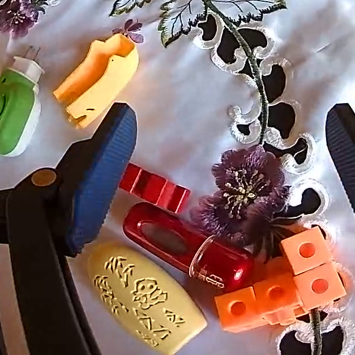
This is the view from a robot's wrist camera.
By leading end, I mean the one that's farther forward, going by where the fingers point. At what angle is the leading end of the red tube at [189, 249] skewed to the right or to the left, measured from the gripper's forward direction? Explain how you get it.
Ends: left [127, 213]; right [253, 279]
Axis, right to left (right, down, forward): x=-0.81, y=-0.41, z=0.43
Fingers: x=0.13, y=-0.66, z=0.74
Result: To the left by 61°
